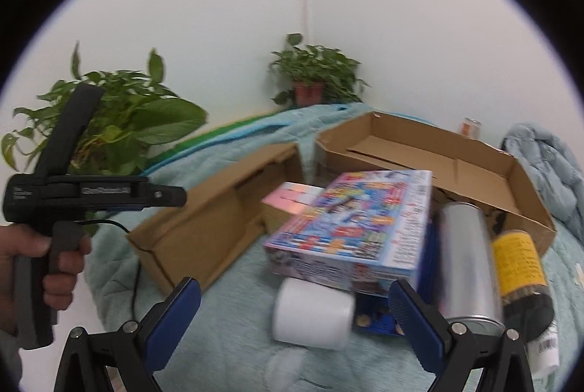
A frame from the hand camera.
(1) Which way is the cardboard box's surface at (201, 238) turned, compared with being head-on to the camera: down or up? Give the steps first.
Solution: Normal (right, down, forward): [0.85, 0.09, -0.52]
Result: Down.
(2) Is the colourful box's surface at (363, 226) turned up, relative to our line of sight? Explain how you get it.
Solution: Normal (right, down, forward): [-0.23, -0.87, -0.43]
Result: Yes.
